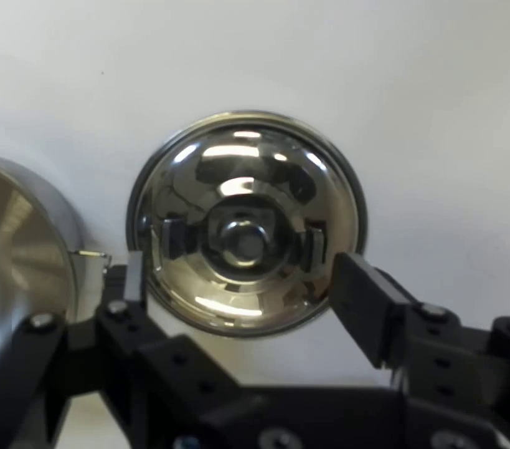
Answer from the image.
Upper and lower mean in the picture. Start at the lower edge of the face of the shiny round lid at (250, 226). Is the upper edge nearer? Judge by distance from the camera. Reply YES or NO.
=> YES
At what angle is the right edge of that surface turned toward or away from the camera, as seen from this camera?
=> 5° away from the camera.
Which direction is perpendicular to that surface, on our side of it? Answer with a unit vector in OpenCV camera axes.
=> (0.09, 0.22, -0.97)
